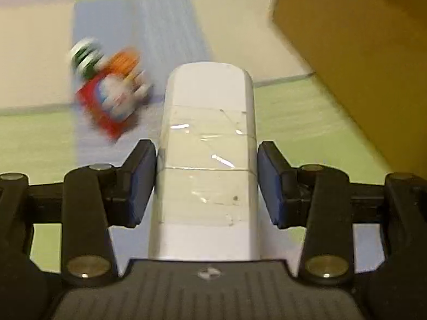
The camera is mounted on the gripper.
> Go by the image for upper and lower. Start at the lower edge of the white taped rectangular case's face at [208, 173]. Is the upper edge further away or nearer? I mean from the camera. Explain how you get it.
Normal (right, down, forward): x=0.02, y=-0.52, z=-0.85
Result: further away
